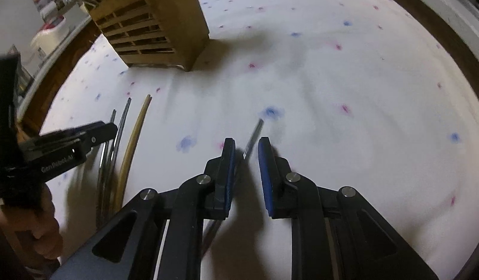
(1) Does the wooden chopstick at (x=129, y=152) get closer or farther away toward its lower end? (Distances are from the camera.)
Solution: Closer.
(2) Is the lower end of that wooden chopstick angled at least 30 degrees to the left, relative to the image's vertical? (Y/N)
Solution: N
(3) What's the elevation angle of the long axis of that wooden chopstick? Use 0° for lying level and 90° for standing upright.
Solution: 0 degrees.
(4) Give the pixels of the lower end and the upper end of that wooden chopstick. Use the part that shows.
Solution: (x=116, y=211) and (x=150, y=95)
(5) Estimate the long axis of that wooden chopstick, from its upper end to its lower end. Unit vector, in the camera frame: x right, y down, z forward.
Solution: (-0.06, 0.91, -0.42)
